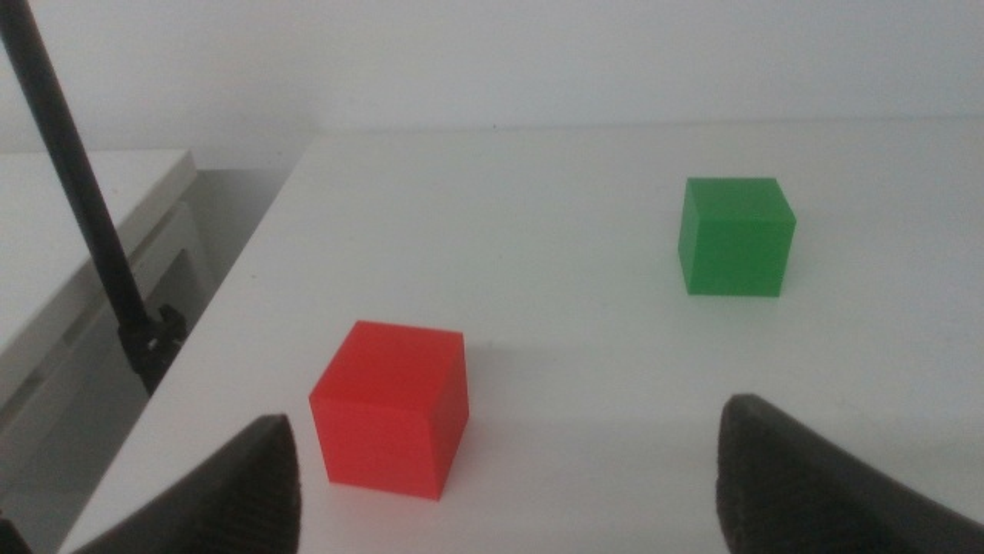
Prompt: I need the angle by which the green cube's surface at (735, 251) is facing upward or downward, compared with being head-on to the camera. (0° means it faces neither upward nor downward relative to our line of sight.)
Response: downward by 30 deg

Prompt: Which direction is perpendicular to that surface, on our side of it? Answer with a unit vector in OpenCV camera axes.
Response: [-0.12, 0.52, -0.84]

